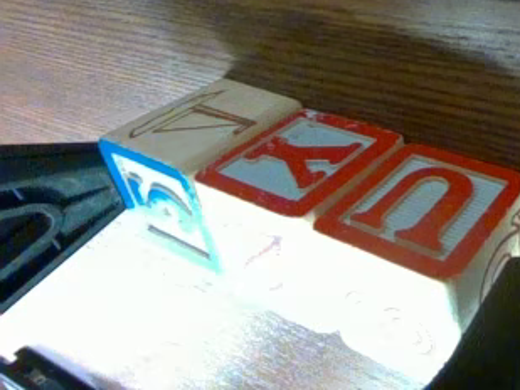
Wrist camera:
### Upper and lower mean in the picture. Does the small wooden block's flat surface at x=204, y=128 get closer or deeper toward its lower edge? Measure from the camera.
Closer

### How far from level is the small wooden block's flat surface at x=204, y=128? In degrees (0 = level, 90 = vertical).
89 degrees

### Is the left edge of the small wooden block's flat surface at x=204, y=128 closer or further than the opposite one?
Further

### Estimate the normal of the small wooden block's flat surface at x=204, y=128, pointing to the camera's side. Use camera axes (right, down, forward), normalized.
(-0.26, -0.77, -0.58)

